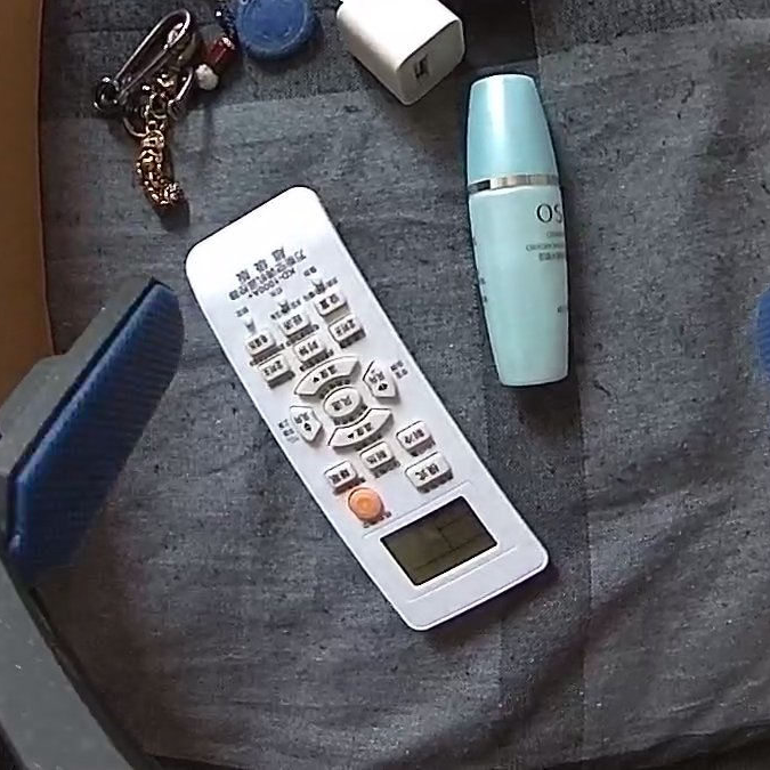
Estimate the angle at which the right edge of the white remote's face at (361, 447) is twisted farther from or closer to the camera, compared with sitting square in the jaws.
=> 0°
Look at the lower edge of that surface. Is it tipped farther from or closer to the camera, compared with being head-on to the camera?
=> Farther
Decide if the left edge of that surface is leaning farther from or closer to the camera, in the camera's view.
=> Farther
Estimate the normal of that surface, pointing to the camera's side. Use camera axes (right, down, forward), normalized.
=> x=-0.12, y=0.13, z=-0.98
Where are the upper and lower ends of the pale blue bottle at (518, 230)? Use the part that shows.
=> (498, 75) and (537, 384)
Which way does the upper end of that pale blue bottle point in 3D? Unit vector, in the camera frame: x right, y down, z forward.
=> x=-0.11, y=-0.99, z=-0.13
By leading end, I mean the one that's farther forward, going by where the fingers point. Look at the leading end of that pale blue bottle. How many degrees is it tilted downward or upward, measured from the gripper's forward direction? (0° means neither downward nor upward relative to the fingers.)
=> 58° up
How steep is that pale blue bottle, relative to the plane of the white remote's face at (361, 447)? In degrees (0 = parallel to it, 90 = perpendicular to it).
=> 1°
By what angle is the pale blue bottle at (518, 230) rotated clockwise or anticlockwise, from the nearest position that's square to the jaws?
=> 8° anticlockwise
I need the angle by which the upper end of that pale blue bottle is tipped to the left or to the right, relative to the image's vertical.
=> 7° left
